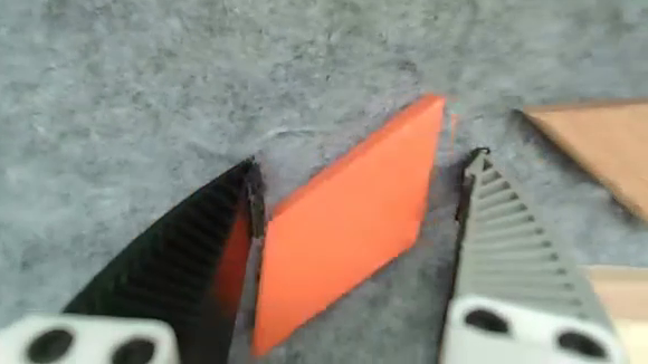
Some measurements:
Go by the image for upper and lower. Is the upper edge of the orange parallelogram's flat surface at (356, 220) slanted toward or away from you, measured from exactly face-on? Toward me
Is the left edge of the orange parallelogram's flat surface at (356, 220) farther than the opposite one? No
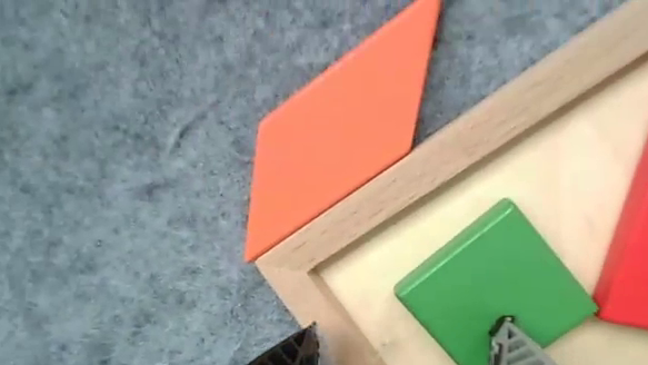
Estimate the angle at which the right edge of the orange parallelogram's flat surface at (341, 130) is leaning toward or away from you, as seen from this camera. 6° toward me
